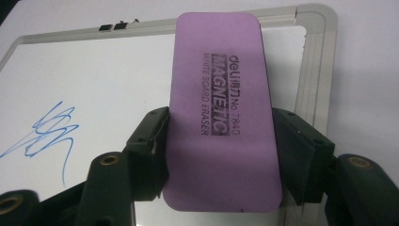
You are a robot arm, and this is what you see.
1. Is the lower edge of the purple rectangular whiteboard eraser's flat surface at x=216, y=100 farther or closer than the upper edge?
closer
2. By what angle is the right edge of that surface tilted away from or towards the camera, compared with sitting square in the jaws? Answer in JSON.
{"direction": "towards", "degrees": 3}
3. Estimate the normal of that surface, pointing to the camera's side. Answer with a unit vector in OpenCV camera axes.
[-0.04, -0.37, -0.93]
